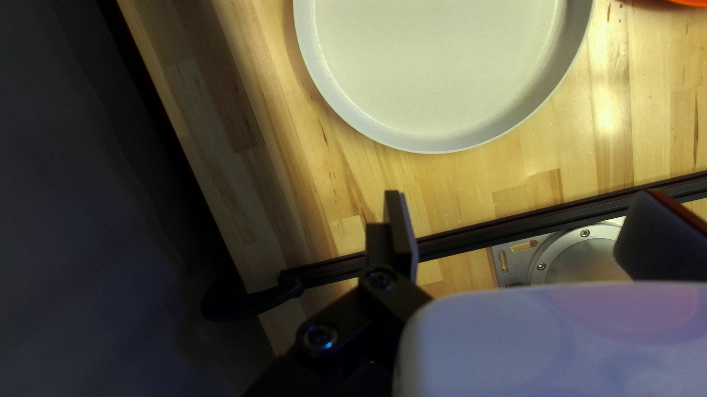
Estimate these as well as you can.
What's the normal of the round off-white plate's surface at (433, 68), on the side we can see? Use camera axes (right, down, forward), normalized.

(-0.03, 0.32, -0.95)

